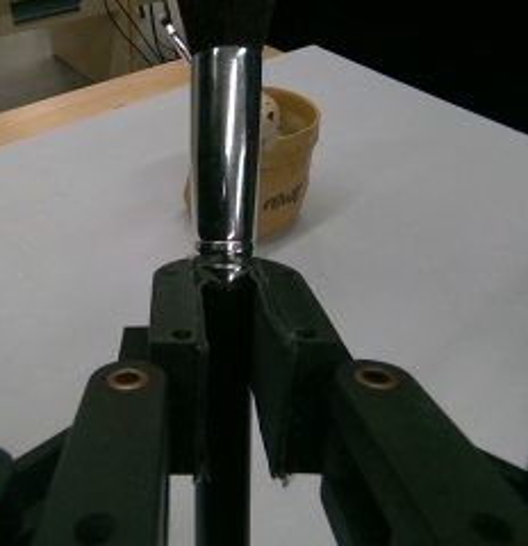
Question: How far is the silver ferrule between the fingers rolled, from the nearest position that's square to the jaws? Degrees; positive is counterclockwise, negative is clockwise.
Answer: 0

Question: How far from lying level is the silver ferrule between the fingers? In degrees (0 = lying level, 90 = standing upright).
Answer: 53 deg.

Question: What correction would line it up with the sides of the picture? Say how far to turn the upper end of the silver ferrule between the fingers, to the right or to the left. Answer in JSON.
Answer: {"turn": "left", "degrees": 1}

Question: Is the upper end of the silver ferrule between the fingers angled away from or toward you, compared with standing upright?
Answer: Away.

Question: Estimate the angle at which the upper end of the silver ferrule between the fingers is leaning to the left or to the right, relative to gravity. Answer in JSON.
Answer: {"direction": "left", "degrees": 6}

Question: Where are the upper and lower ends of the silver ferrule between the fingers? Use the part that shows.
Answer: (226, 46) and (224, 260)

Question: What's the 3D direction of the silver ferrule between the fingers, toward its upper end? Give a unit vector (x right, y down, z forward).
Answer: [0.02, -0.99, -0.14]

